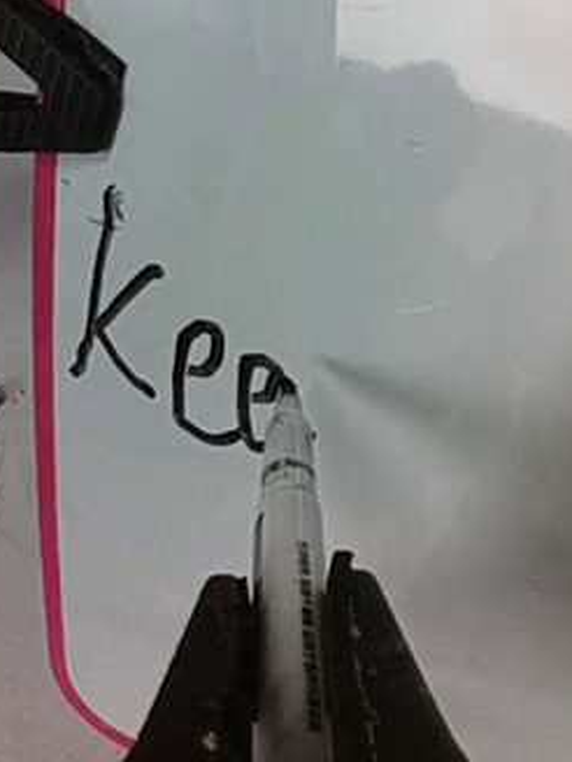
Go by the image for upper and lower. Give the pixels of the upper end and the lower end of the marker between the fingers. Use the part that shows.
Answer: (285, 393) and (295, 761)
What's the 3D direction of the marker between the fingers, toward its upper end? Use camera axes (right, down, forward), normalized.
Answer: (-0.01, -0.46, 0.89)
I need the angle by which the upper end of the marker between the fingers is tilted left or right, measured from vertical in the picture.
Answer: 2° left
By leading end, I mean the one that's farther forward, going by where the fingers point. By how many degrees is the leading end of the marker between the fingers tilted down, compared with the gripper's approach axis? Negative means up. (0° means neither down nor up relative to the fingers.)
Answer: 11
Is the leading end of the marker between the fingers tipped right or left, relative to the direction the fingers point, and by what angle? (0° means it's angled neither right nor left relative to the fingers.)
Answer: 1° left
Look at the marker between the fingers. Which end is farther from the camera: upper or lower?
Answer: Upper
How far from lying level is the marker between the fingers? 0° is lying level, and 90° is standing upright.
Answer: 26°
